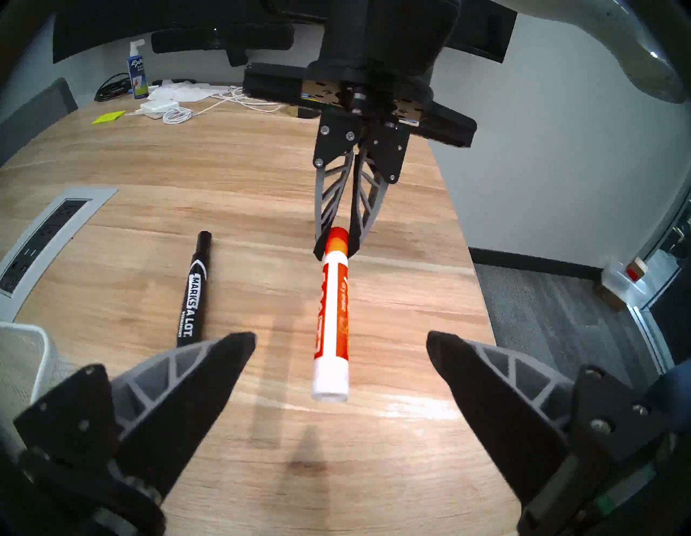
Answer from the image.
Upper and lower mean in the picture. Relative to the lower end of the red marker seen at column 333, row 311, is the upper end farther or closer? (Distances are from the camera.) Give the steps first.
Ends: upper column 338, row 227; lower column 329, row 401
Axis, lower to upper (right, down, forward): x=0.01, y=-0.73, z=0.68
Result: Farther.

